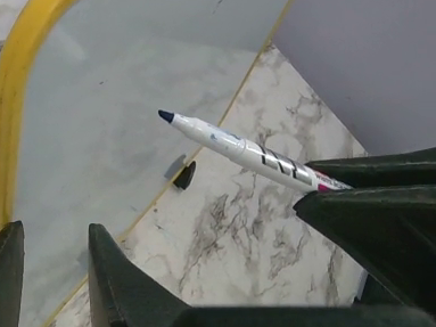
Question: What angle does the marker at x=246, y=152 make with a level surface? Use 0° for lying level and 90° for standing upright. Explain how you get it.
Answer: Ends: right x=344, y=198; left x=158, y=112
Axis, left to right (right, down, forward): (0.79, 0.37, 0.48)
Up: (0.68, -0.38, -0.63)
Result: 5°

